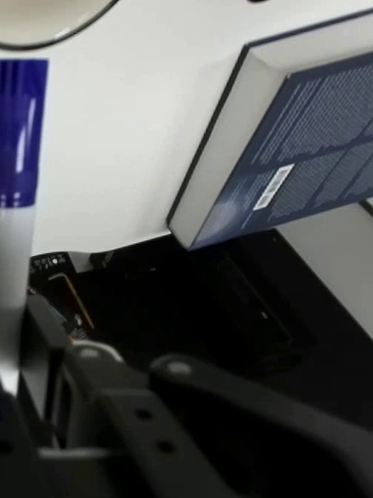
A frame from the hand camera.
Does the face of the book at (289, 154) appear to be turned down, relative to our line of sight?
yes

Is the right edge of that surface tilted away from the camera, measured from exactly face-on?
yes

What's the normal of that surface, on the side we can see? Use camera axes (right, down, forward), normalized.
x=0.51, y=0.76, z=-0.41

